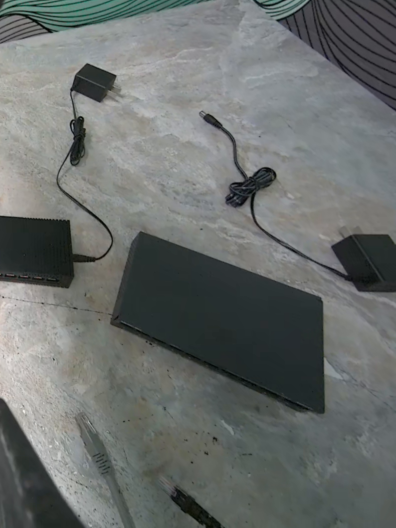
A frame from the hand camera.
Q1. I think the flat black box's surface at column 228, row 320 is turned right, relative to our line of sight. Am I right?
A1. Yes.

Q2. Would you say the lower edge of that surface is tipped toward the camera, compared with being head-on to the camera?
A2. Yes.

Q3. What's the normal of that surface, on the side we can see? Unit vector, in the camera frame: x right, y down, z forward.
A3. x=0.46, y=-0.46, z=-0.76

